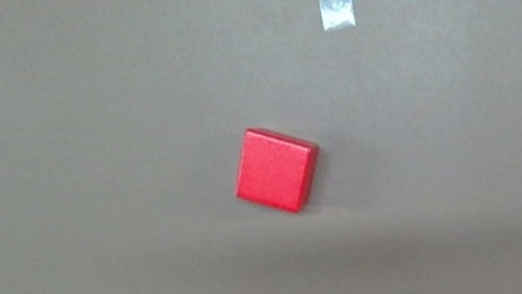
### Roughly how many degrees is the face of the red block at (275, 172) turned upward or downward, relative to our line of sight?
4° down

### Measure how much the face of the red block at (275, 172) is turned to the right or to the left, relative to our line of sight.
8° left

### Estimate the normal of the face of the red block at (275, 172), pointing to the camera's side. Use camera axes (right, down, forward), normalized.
[-0.17, 0.03, -0.99]

